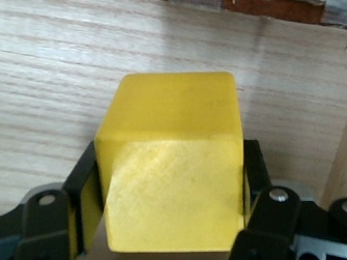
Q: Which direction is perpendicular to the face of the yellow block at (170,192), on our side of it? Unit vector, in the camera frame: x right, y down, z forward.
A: x=-0.09, y=0.51, z=-0.86
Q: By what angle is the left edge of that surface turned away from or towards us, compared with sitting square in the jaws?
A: away by 2 degrees
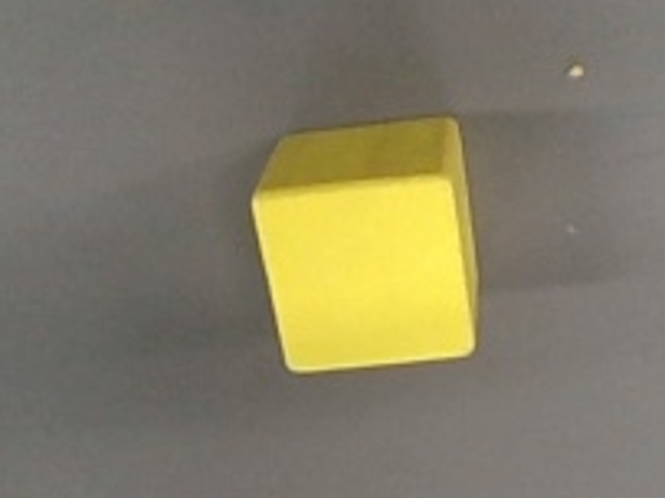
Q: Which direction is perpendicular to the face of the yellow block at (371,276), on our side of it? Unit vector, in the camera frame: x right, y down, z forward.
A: x=-0.13, y=0.37, z=-0.92
